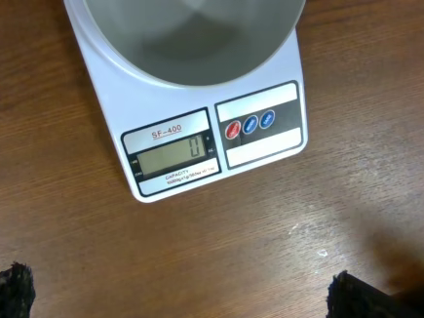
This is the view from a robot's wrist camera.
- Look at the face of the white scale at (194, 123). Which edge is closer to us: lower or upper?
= The upper edge.
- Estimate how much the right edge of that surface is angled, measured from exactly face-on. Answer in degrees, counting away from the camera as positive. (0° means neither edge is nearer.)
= 13
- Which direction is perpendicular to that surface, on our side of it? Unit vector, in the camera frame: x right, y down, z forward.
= (0.27, 0.31, -0.91)
